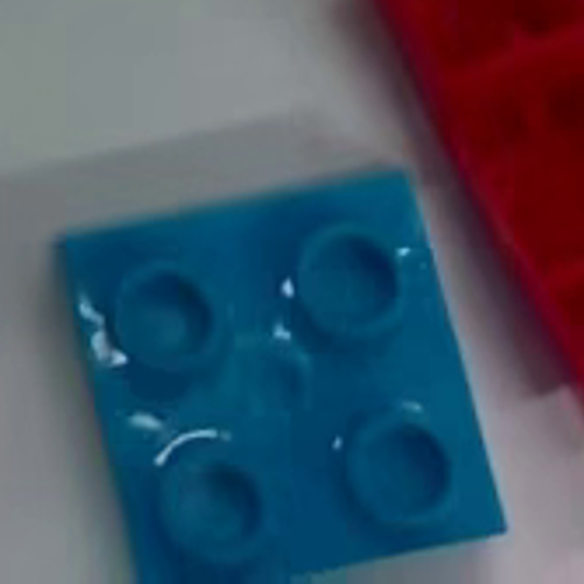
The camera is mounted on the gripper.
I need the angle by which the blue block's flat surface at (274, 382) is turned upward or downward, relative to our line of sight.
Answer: down by 7°
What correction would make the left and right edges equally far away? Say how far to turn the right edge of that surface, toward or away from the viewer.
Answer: turn it toward the viewer by 6°
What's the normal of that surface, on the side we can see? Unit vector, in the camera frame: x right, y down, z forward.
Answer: [0.10, 0.08, -0.99]
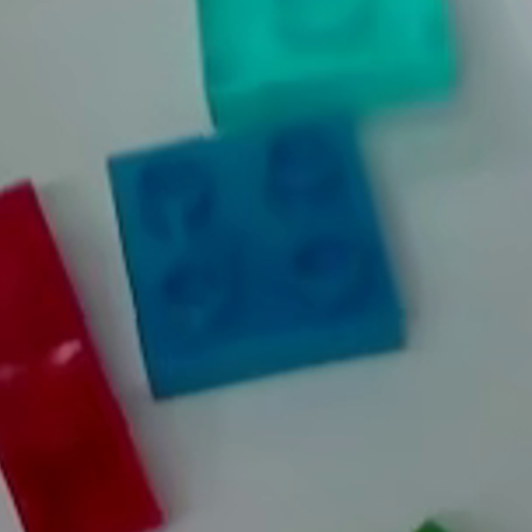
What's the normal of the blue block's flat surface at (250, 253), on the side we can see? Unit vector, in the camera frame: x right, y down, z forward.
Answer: [-0.07, -0.45, -0.89]
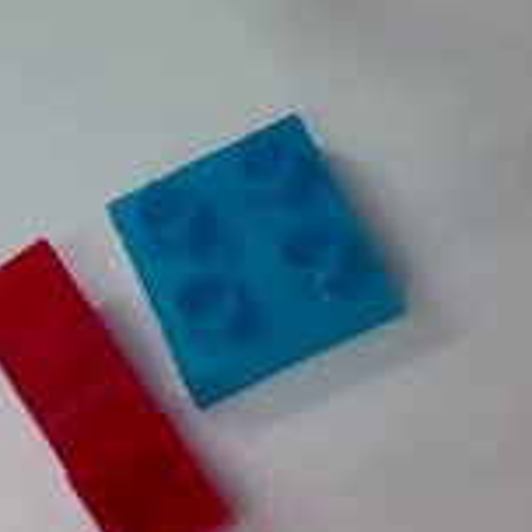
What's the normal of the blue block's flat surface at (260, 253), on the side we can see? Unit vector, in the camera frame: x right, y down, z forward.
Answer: [-0.21, -0.41, -0.89]
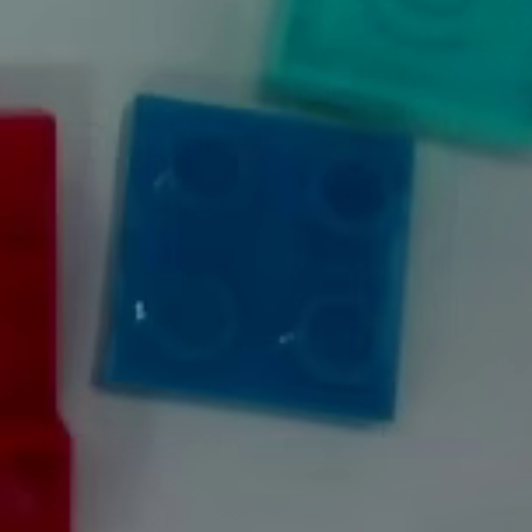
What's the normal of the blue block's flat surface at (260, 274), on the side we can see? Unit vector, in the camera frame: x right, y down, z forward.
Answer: [0.22, -0.06, -0.97]
